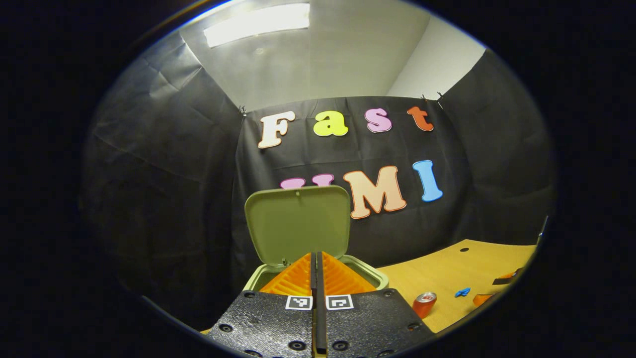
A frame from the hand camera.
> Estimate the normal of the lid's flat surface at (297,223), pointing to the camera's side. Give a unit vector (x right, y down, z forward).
x=0.11, y=-0.06, z=-0.99
